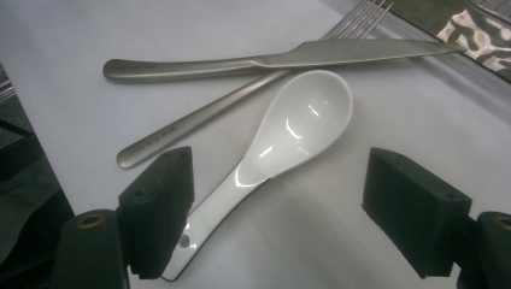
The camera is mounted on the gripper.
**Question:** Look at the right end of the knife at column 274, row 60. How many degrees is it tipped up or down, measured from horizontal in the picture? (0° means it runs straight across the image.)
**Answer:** Up by 6°.

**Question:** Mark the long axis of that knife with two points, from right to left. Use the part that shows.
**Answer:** column 465, row 40 and column 105, row 79

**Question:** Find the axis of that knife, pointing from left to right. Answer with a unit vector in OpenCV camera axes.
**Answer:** [0.99, -0.08, -0.08]

